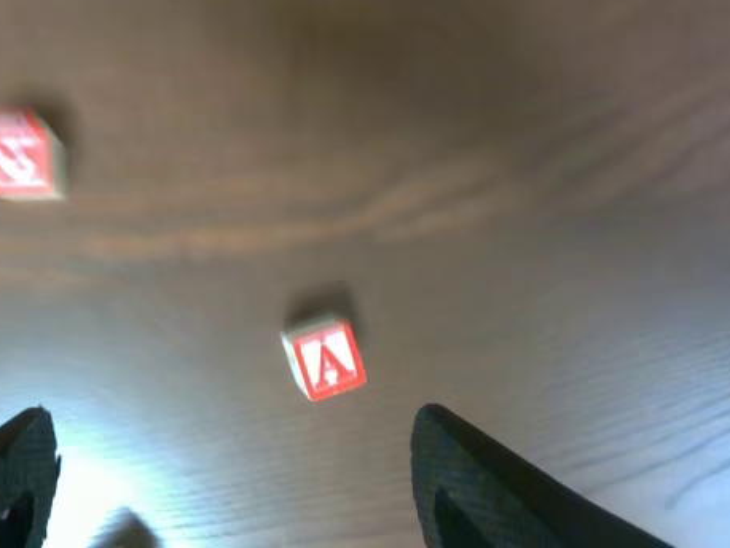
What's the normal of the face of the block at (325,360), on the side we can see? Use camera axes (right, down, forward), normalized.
x=0.33, y=0.04, z=-0.94

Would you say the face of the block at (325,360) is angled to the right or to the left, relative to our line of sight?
Right

